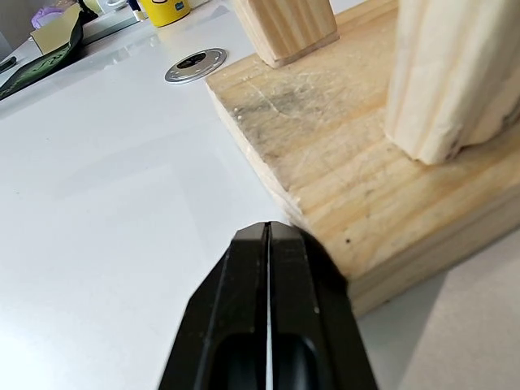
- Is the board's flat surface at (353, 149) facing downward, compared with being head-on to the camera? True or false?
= false
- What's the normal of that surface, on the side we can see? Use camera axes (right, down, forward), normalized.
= (-0.26, -0.64, -0.72)
